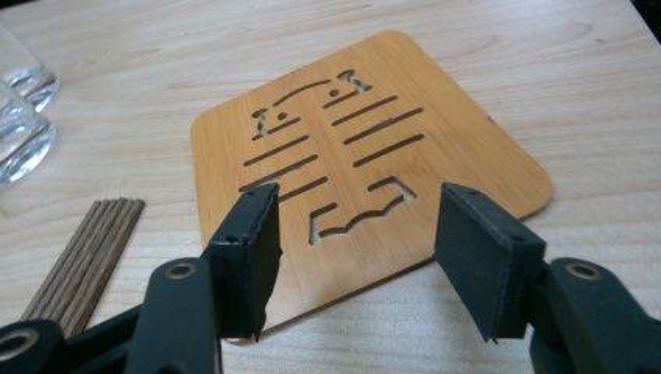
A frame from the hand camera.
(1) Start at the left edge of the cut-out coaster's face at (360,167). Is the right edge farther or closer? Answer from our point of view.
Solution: closer
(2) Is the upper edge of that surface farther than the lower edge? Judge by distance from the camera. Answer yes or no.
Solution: yes
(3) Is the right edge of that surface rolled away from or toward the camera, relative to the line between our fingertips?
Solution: toward
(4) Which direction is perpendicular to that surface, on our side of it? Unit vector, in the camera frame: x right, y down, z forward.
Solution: x=-0.26, y=-0.55, z=-0.79
